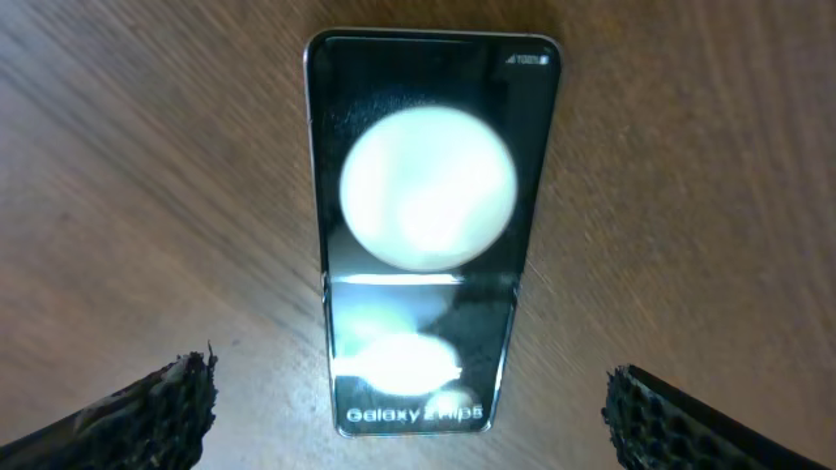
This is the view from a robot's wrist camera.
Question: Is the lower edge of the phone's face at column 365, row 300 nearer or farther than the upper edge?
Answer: Farther.

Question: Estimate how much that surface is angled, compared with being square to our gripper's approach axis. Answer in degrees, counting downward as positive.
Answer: 2

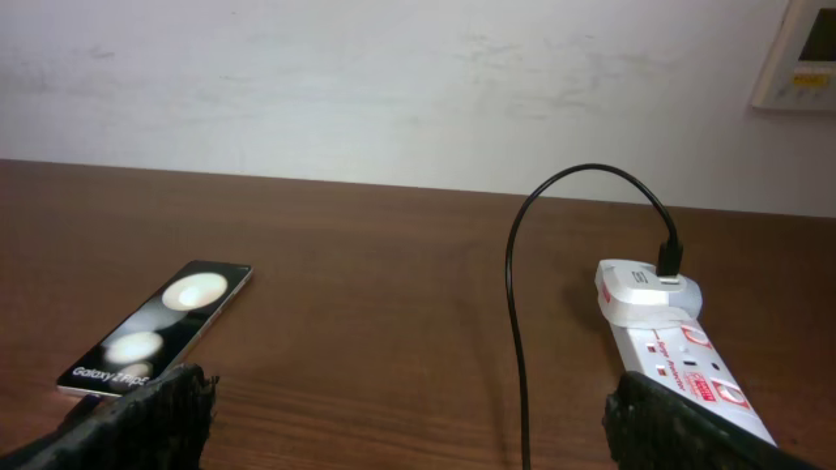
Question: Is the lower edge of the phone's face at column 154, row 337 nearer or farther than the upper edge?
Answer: Nearer.

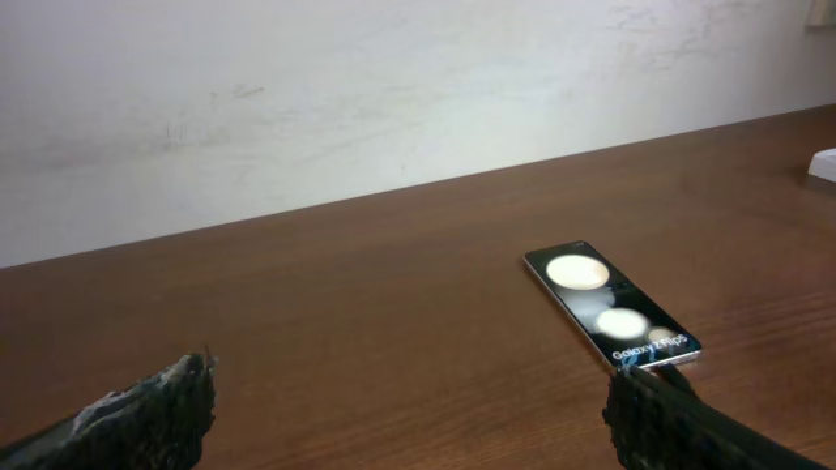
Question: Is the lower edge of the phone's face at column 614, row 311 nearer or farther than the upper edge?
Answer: Nearer.

